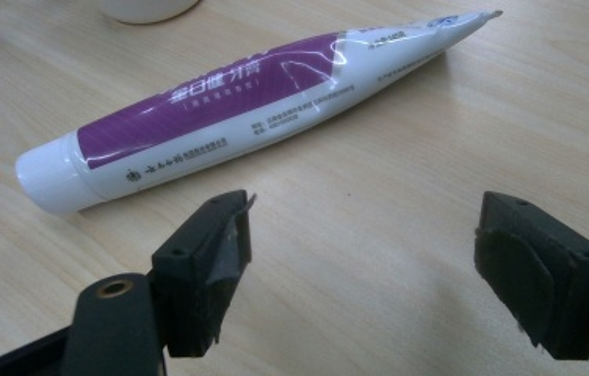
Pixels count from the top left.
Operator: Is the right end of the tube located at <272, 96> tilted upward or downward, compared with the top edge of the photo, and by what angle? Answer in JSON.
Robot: {"direction": "up", "degrees": 21}
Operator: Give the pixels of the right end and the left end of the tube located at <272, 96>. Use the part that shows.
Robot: <500, 11> and <24, 190>
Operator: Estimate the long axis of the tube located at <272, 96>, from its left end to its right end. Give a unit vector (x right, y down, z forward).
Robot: x=0.92, y=-0.39, z=0.03
